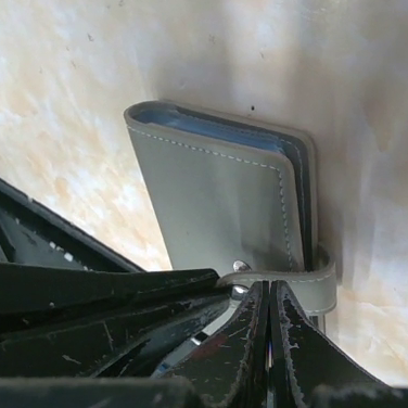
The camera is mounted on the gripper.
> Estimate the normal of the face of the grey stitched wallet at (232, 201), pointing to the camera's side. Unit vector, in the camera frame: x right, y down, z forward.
(-0.61, 0.55, -0.57)
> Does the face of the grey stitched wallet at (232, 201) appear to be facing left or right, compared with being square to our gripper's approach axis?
Left.
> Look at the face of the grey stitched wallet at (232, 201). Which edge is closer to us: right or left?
Right.
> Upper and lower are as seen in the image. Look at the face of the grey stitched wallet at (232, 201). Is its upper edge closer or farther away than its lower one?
Closer.
